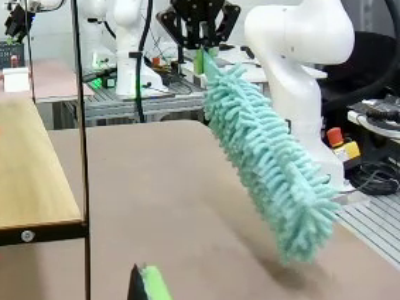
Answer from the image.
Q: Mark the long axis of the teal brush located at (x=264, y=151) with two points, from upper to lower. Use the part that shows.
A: (x=200, y=53) and (x=321, y=253)
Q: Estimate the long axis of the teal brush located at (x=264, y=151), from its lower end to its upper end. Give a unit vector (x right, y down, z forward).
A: (-0.35, -0.66, 0.66)
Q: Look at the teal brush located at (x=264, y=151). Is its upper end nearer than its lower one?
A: No.
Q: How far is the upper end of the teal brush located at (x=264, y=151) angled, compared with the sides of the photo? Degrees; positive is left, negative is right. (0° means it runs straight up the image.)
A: 31
